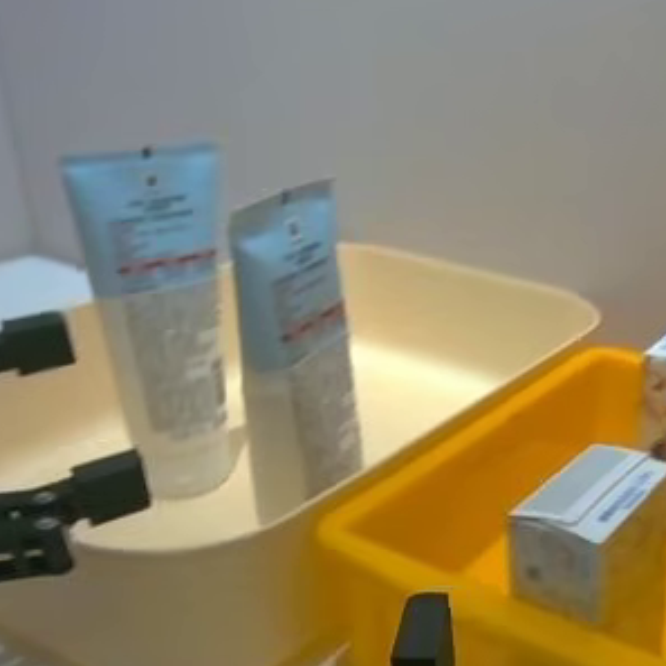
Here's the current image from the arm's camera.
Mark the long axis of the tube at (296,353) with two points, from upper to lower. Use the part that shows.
(276,182) and (316,516)
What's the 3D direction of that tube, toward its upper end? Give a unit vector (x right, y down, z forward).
[-0.09, -0.97, -0.23]
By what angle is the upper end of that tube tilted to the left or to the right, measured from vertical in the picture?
left by 7 degrees
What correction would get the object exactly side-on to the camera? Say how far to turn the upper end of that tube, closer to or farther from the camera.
turn it farther from the camera by 15 degrees
